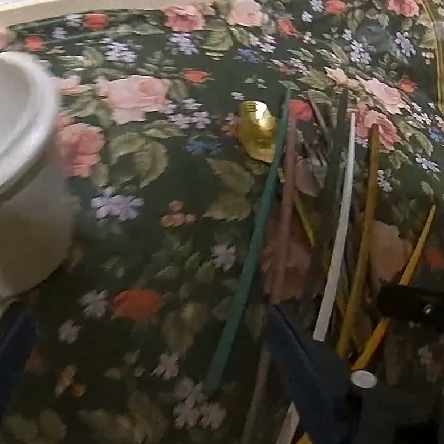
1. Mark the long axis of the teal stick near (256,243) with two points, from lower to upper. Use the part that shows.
(207,394) and (289,88)
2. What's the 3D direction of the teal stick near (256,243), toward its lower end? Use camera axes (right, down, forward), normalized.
x=-0.27, y=0.79, z=-0.55
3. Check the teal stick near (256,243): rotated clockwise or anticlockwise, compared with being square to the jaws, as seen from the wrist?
Clockwise
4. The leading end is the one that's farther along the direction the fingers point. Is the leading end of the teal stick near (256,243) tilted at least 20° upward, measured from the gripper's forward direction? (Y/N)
Y
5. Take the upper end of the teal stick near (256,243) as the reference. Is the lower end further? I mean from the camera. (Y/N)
N
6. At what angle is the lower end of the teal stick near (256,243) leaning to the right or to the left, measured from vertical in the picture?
To the left by 15°
